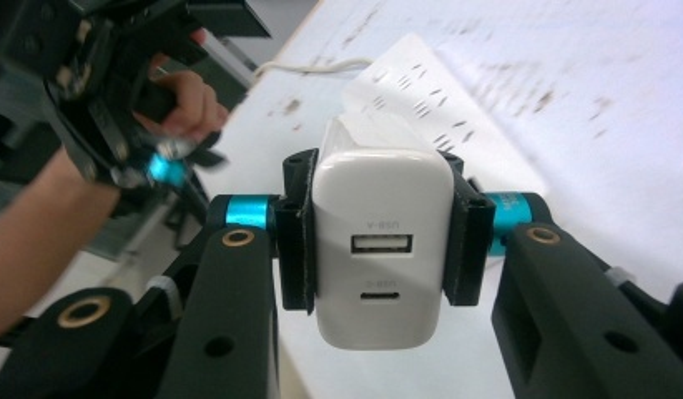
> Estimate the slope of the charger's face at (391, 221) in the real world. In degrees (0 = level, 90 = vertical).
66°.
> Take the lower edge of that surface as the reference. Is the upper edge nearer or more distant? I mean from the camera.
Nearer.
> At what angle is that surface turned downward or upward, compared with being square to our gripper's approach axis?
3° down.
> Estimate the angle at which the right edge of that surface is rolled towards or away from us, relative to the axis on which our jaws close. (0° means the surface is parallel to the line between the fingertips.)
1° towards.
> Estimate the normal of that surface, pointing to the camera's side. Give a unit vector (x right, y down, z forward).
x=-0.02, y=0.36, z=-0.93
